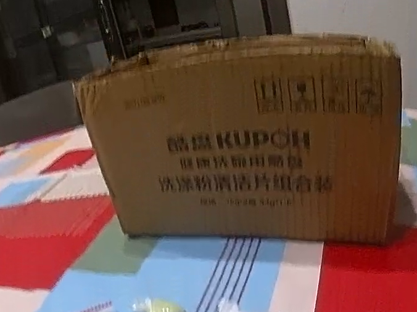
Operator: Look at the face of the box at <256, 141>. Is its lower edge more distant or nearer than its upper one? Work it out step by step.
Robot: Normal (right, down, forward): x=-0.26, y=0.42, z=-0.87
Result: more distant
